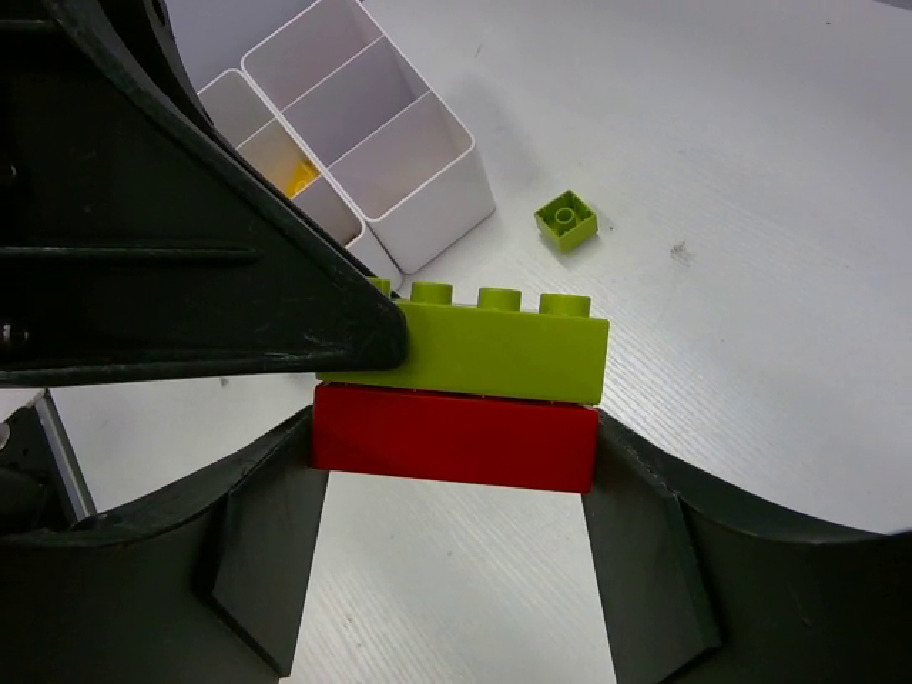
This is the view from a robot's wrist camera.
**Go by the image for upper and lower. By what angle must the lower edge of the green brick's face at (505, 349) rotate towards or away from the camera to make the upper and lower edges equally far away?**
Turn it towards the camera by 5°

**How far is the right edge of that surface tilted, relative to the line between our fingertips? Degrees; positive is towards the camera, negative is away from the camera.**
0

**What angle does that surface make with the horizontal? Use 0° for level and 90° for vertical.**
34°

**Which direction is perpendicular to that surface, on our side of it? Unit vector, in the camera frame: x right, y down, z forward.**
(0.00, 0.07, -1.00)

